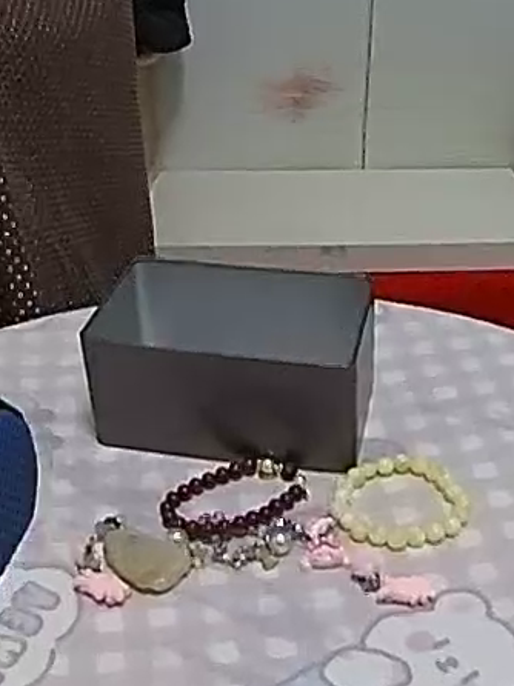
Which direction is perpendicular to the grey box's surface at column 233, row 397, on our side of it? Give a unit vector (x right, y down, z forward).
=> (-0.20, 0.50, -0.84)
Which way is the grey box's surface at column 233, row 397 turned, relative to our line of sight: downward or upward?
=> down
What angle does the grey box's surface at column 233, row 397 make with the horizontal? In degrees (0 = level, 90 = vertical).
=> 89°
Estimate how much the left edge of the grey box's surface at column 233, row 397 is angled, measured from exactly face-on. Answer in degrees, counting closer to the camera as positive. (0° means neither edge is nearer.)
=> -16
